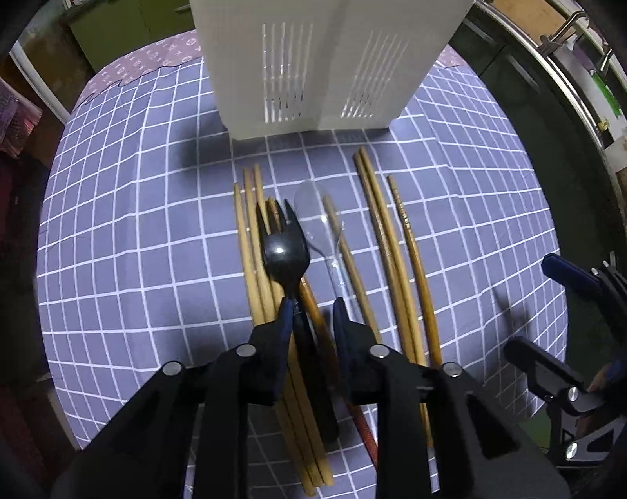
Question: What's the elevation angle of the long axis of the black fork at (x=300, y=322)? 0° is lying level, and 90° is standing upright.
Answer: 5 degrees.

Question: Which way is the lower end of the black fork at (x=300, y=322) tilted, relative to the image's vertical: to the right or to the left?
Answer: To the right.

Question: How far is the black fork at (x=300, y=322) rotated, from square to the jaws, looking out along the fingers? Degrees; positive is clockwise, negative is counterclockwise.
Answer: -13

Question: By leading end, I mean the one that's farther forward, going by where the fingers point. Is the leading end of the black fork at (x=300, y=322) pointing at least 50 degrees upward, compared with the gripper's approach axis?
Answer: Yep.

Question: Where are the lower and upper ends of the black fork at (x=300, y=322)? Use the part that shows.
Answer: (x=330, y=442) and (x=275, y=199)

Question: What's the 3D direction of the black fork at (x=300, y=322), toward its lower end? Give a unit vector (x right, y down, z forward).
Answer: (0.21, 0.97, -0.09)

